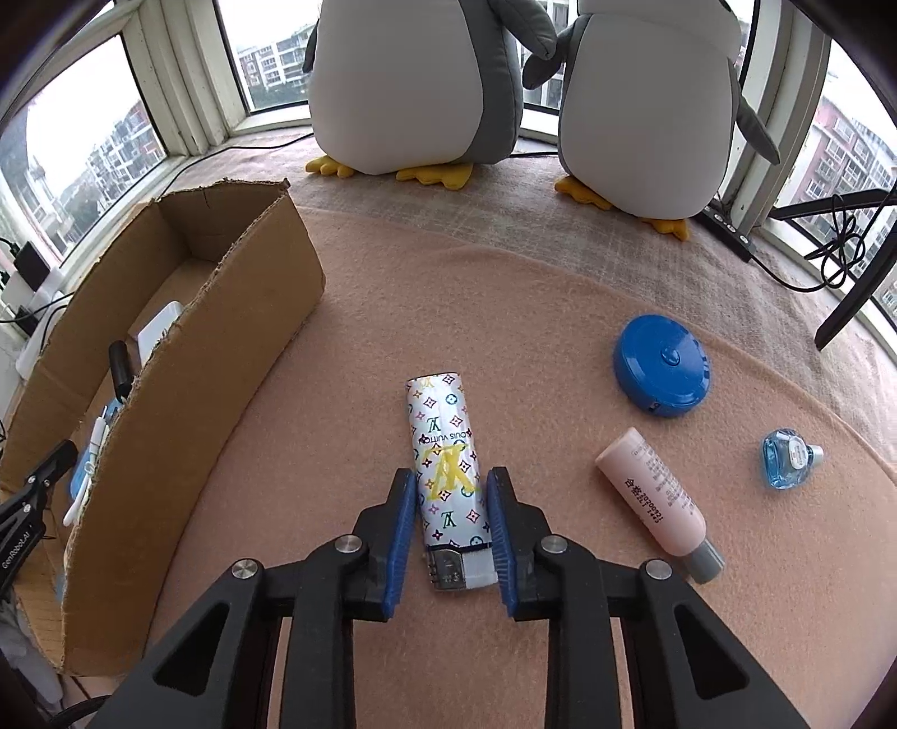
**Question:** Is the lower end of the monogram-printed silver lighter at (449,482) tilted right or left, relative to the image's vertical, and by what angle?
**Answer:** right by 7 degrees

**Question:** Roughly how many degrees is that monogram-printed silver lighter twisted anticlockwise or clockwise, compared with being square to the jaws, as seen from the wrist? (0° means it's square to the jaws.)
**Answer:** anticlockwise by 10 degrees

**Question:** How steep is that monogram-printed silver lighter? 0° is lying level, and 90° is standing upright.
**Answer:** 0 degrees

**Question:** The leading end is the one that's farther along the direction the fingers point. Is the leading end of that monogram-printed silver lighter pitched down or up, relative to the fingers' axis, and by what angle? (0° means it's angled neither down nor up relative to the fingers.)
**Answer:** up by 48 degrees

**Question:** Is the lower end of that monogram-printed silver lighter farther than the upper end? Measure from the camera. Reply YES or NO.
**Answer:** NO

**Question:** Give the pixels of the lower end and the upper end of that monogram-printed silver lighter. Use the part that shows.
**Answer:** (463,590) and (435,373)

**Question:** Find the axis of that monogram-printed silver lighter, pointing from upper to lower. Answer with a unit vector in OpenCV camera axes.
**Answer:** [0.12, 0.85, -0.51]

